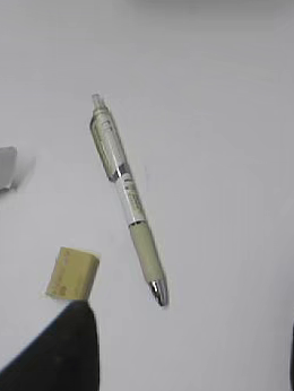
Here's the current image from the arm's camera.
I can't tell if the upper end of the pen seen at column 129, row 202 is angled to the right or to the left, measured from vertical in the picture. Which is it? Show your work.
Ends: upper column 91, row 96; lower column 166, row 305
Result: Left
